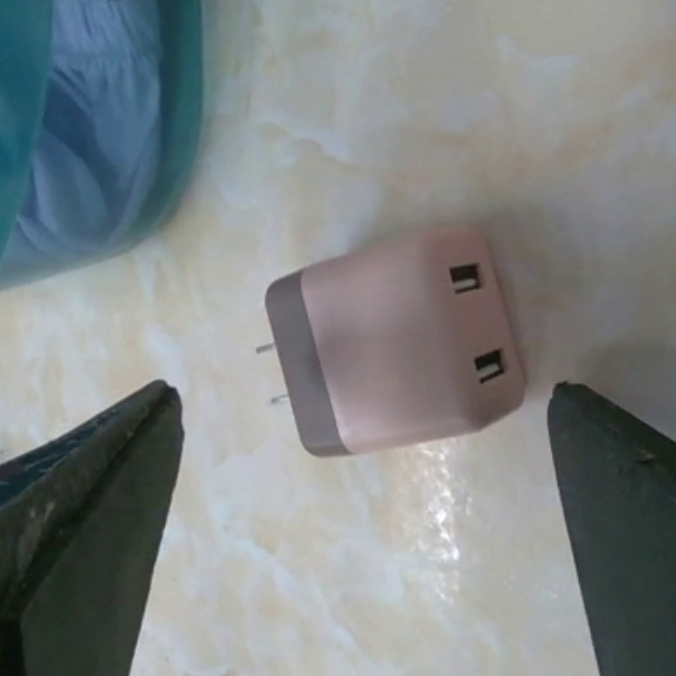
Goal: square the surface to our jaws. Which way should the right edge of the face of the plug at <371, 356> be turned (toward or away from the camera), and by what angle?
Turn it away from the camera by 32°
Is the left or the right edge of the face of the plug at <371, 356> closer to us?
Right
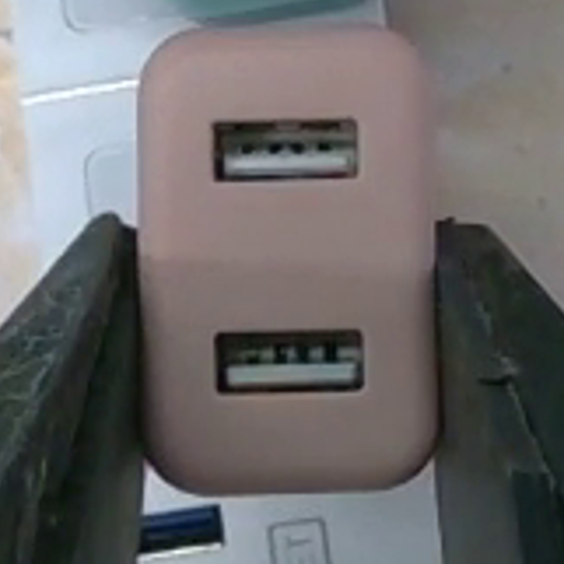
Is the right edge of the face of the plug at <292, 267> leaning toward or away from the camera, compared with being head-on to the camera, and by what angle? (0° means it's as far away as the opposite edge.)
0°
